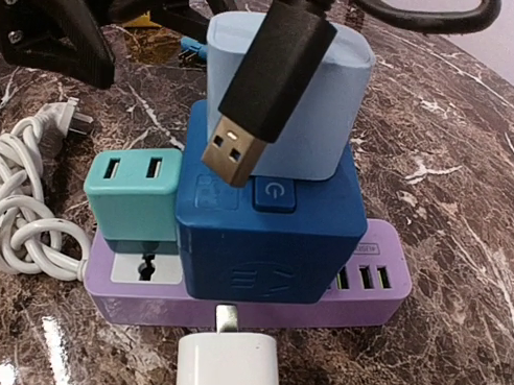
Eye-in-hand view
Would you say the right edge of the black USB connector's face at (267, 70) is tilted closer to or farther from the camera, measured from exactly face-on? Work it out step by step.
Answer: Normal (right, down, forward): (-0.48, 0.09, -0.88)
Result: Closer
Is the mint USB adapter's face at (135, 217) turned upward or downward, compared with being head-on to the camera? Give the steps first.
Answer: Normal (right, down, forward): (0.01, 0.71, -0.70)
Result: Down
